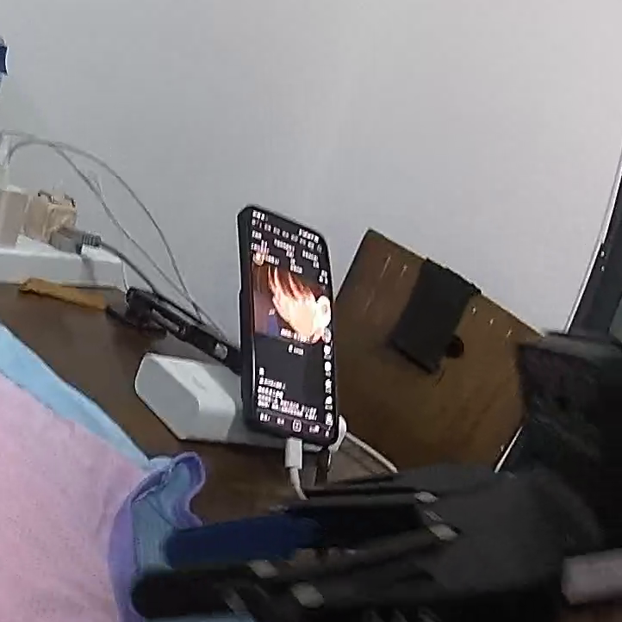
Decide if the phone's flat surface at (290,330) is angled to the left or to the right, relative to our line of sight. right
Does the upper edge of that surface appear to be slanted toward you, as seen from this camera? no
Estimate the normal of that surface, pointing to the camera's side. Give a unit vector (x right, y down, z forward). (0.64, -0.31, -0.70)
